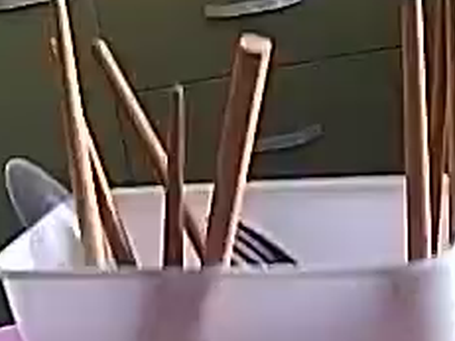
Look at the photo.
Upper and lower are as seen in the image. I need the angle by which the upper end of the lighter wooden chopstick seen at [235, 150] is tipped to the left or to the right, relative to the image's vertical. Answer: right by 10°
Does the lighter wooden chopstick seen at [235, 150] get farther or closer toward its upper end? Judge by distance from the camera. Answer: closer
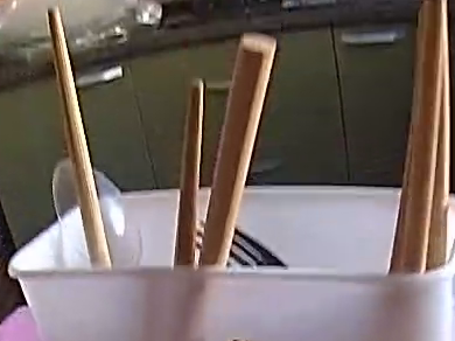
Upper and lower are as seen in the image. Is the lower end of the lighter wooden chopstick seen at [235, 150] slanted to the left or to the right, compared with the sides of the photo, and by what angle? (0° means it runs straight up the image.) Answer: left by 12°
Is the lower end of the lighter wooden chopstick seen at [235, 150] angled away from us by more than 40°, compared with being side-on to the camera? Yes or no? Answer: no
